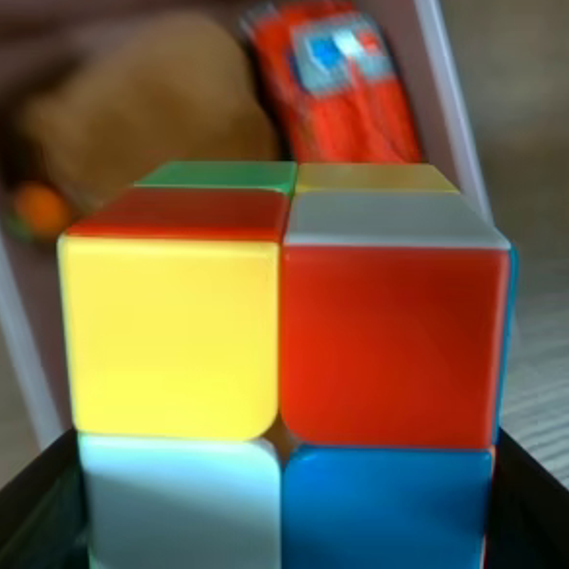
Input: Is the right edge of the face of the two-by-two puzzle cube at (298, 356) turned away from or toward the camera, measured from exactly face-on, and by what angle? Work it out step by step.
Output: Normal (right, down, forward): (-0.05, 0.32, -0.95)
Result: 2° toward.
